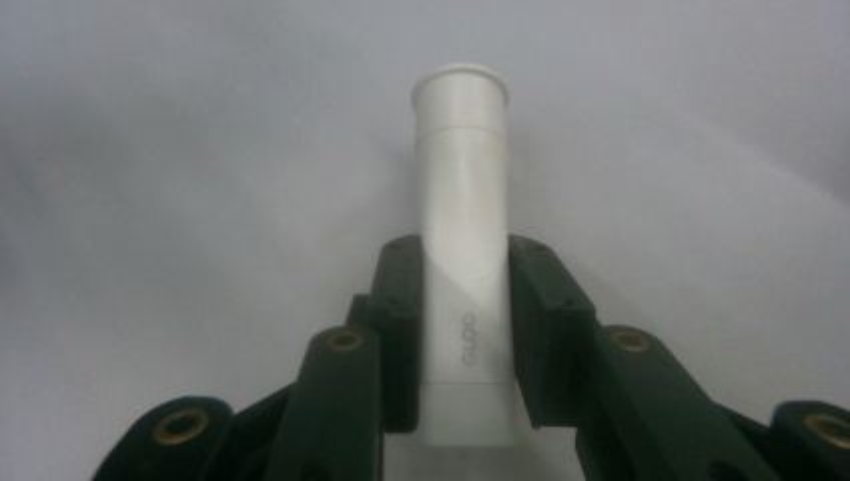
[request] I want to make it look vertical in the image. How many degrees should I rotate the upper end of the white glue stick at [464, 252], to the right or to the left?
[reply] turn it right by 3°
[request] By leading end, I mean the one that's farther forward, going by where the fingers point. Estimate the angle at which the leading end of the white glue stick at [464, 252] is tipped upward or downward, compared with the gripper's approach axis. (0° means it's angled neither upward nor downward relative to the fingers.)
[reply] up by 62°
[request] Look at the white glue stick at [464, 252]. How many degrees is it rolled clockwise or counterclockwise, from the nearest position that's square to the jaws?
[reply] CCW by 3°
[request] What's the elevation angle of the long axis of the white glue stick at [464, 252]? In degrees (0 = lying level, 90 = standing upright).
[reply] 15°
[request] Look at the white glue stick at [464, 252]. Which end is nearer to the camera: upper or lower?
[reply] lower
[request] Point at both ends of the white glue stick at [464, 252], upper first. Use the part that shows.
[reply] [454, 65] and [474, 445]
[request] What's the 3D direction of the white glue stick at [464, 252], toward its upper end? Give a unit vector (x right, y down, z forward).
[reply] (-0.04, -0.99, 0.17)
